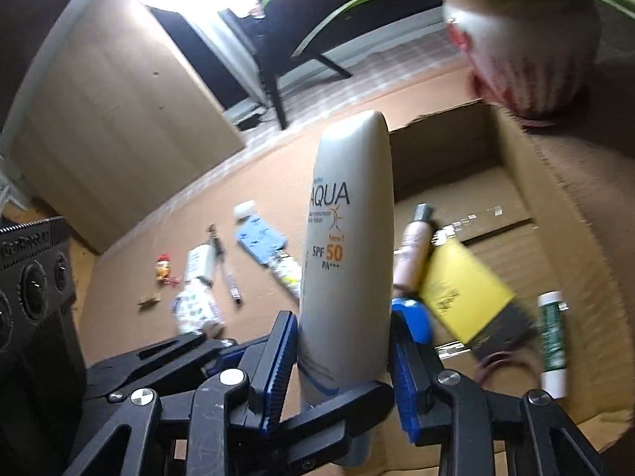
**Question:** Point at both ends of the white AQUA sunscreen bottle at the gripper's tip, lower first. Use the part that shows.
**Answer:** [335, 414] and [355, 109]

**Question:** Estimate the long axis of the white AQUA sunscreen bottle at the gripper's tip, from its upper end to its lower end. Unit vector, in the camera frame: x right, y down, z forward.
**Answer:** [-0.07, 0.99, -0.07]

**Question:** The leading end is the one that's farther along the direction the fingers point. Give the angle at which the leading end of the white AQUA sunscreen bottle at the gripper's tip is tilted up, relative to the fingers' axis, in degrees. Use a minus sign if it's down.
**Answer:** 71

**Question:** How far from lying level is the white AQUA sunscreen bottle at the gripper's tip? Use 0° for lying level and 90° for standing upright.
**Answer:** 24 degrees

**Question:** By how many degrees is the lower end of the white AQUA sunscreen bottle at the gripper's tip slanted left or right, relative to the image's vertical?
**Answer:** left by 4 degrees

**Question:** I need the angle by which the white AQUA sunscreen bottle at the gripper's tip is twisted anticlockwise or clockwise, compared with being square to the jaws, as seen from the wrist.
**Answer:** clockwise by 4 degrees

